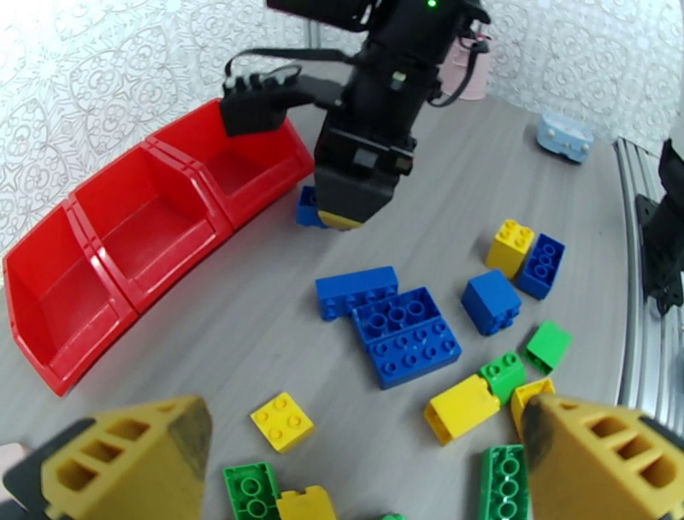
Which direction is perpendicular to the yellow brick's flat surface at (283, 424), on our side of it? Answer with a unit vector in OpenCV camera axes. (-0.04, -0.62, -0.78)
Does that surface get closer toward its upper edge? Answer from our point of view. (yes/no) no
